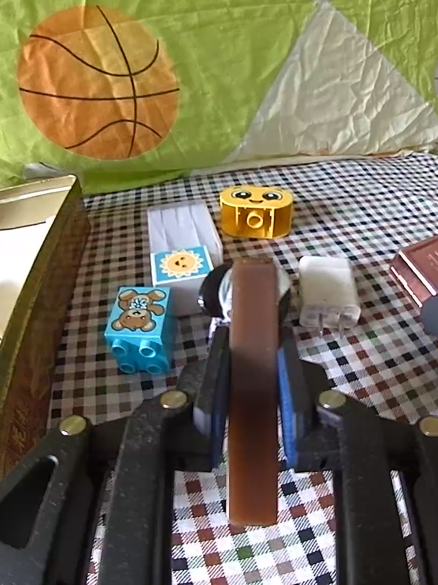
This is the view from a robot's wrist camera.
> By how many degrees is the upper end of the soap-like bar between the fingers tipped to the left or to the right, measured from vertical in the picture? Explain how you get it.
Ends: upper [257, 259]; lower [248, 525]
Result: 2 degrees to the right.
